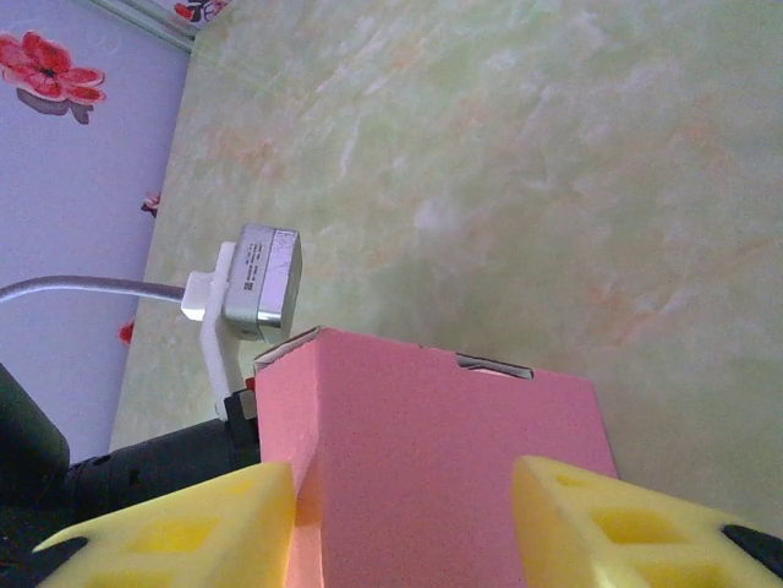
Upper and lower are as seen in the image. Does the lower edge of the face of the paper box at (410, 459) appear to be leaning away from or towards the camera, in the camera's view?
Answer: towards the camera
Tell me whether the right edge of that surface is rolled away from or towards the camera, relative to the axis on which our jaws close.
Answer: away from the camera
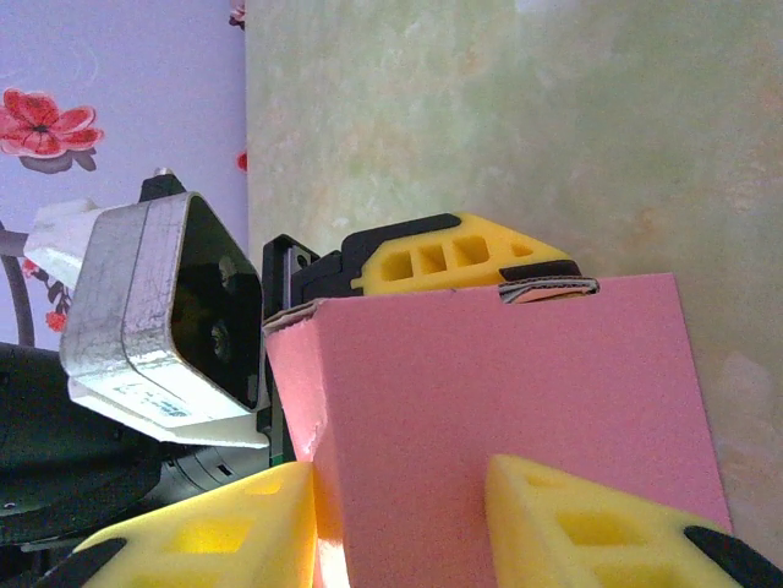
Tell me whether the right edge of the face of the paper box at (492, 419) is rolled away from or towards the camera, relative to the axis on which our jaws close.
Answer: away from the camera
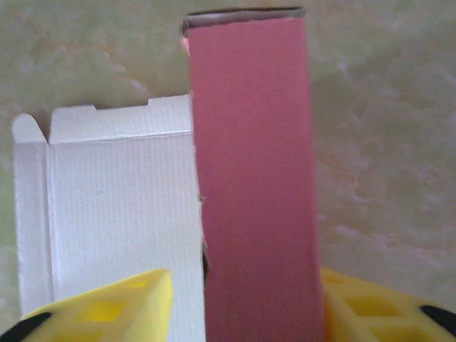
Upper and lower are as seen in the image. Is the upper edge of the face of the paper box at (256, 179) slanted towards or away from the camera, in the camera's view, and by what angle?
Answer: 0 deg
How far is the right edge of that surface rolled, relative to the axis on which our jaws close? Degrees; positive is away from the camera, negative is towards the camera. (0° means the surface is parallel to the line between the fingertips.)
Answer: 1
